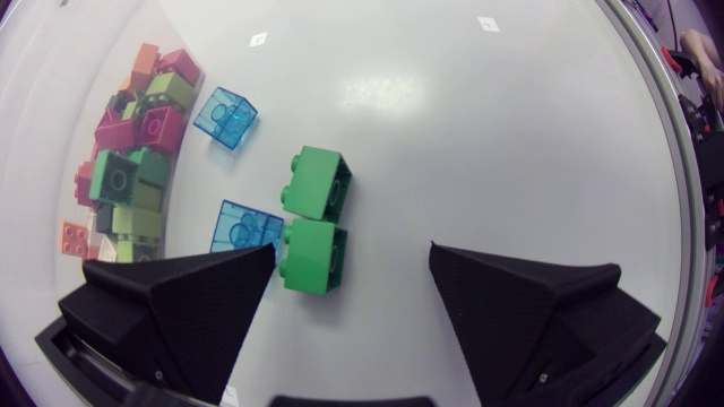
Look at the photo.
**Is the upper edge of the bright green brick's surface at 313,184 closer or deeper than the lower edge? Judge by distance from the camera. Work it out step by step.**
Normal (right, down, forward): (-0.10, -0.18, -0.98)
Result: Deeper

